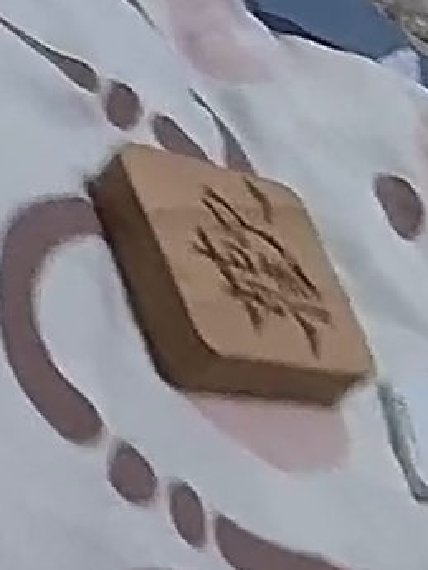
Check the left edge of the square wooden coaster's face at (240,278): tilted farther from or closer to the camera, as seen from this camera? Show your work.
Normal (right, down, forward): (0.64, -0.57, -0.52)
Result: Closer
